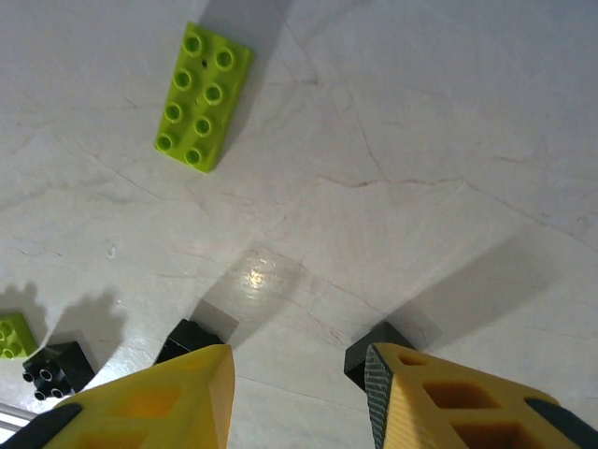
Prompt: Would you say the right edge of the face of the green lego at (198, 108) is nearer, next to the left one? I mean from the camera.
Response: Yes

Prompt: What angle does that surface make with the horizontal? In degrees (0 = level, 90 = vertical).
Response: 2 deg

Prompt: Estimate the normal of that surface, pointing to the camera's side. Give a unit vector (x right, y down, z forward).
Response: x=-0.15, y=0.36, z=-0.92

